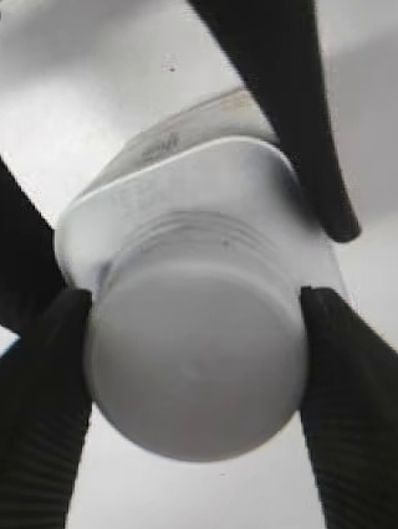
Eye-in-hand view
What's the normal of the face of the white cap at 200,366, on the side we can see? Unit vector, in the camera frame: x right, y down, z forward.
(-0.11, 0.37, -0.92)

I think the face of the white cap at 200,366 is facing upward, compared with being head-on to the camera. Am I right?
No.

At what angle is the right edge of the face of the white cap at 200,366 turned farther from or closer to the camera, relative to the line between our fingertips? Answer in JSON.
{"direction": "closer", "degrees": 8}

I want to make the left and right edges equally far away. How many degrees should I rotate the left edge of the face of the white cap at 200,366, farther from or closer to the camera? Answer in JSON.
{"turn": "closer", "degrees": 7}

